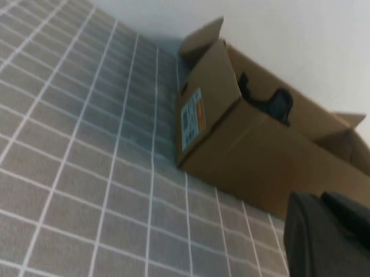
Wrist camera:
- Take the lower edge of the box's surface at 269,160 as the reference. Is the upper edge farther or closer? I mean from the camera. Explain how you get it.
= Normal (right, down, forward): [0.01, 0.61, -0.79]
Result: Closer
